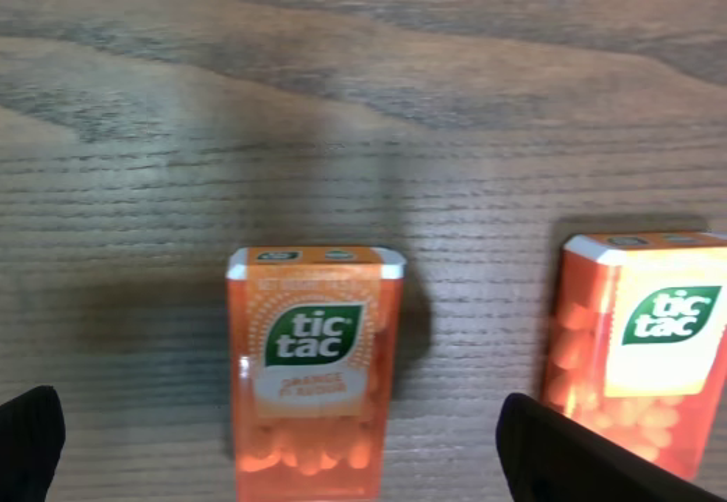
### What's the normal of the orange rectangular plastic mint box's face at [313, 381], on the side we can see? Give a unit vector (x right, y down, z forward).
(0.21, 0.28, -0.93)

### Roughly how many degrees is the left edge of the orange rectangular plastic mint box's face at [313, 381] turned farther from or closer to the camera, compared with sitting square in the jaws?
closer by 5 degrees

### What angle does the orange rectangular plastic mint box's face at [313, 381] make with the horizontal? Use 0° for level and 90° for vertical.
2 degrees

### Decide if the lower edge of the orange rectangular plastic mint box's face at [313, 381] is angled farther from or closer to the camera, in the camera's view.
farther

